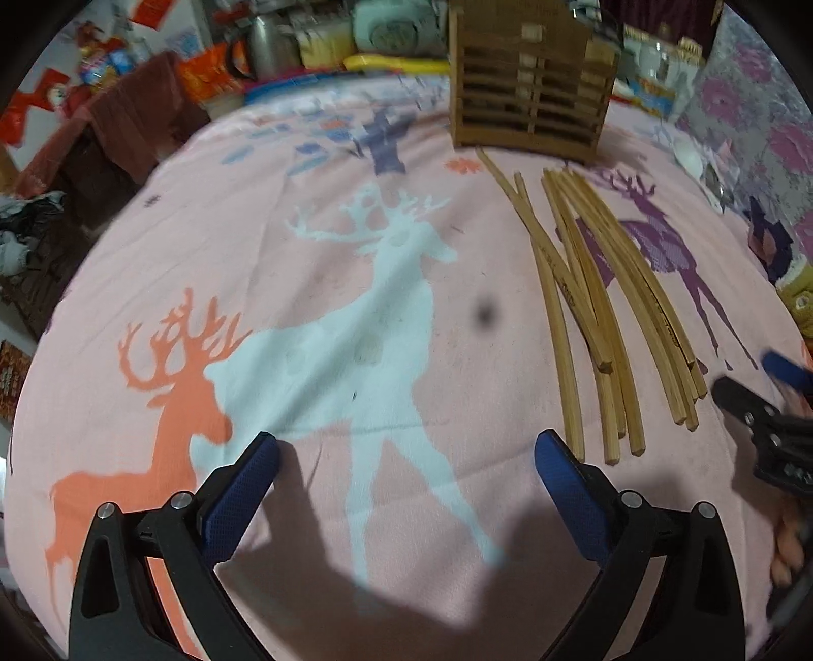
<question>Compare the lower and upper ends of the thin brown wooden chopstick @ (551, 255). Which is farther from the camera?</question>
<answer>upper</answer>
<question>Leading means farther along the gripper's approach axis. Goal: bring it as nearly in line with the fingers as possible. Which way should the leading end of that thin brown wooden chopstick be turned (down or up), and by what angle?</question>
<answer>turn it down by 43°</answer>
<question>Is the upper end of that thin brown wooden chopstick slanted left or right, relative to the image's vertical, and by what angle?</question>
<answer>left by 30°</answer>
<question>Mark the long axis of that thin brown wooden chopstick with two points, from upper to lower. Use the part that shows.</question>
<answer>(477, 148) and (608, 372)</answer>
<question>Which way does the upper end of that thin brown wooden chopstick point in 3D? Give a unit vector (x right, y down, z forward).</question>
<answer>x=-0.12, y=-0.82, z=0.56</answer>
